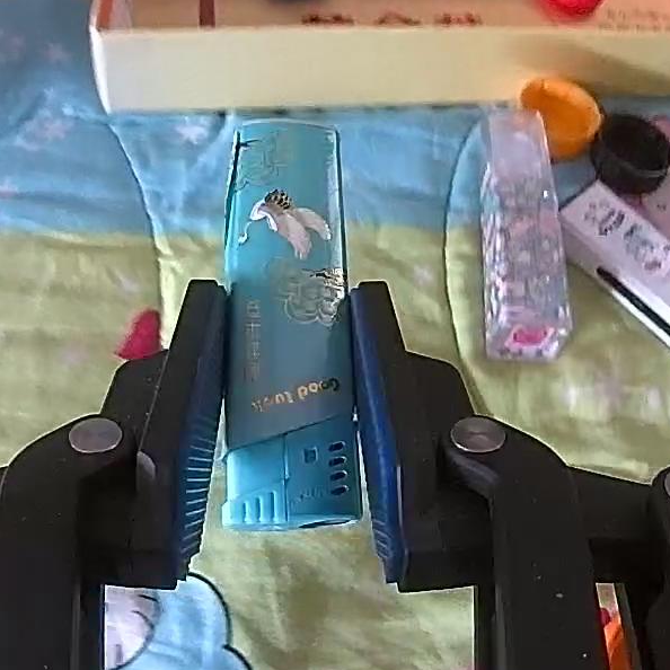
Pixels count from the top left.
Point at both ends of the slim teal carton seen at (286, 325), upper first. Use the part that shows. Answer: (279, 120) and (294, 529)
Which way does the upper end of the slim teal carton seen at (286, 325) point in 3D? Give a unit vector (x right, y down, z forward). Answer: x=-0.07, y=-0.94, z=0.33
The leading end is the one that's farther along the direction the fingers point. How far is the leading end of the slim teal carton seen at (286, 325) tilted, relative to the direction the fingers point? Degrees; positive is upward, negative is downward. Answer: 37
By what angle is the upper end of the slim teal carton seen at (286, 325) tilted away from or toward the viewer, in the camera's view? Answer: away by 22°
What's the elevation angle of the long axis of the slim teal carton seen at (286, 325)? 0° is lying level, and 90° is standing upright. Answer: 10°
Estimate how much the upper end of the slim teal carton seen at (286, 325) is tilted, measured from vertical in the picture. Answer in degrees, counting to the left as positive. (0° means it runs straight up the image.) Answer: 2
